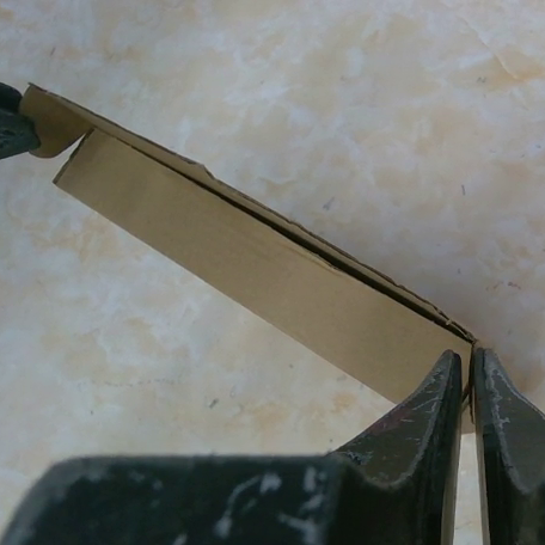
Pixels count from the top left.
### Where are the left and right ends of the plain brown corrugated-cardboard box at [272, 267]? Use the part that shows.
[10, 109] and [465, 383]

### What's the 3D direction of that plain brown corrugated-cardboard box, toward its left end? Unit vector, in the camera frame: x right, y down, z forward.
x=-0.69, y=-0.45, z=0.56

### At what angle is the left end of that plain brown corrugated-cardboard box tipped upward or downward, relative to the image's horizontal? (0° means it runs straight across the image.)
upward by 31 degrees

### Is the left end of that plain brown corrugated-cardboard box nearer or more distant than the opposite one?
more distant

